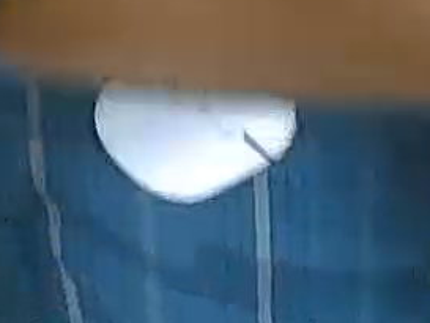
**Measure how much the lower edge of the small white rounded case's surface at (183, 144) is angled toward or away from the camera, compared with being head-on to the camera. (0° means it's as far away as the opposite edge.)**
Away by 40 degrees

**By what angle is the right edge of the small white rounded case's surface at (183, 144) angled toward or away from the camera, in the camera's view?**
Toward by 9 degrees

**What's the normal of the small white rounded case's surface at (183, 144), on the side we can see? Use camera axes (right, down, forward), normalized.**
x=-0.09, y=0.65, z=-0.76

